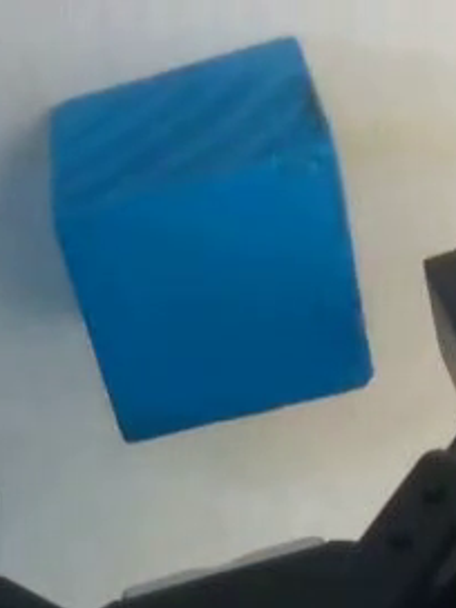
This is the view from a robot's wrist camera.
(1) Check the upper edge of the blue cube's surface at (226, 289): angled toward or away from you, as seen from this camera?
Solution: Toward
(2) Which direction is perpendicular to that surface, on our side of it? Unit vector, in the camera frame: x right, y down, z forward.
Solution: x=0.04, y=0.48, z=-0.88
